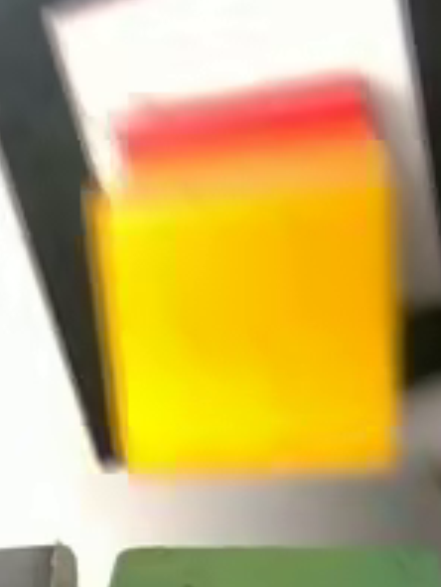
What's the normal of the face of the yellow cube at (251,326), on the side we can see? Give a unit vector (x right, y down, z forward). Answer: (-0.05, 0.20, -0.98)
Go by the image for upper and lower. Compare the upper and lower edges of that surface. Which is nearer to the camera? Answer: The upper edge.
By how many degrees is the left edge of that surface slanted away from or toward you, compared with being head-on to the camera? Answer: Away from me by 2°.
